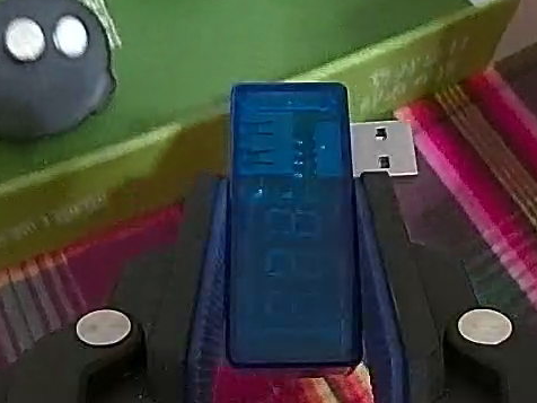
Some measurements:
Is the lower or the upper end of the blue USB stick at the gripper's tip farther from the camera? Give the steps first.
Ends: upper 293,83; lower 293,373
Axis, lower to upper (right, down, forward): [0.01, -0.94, 0.33]
Result: Upper
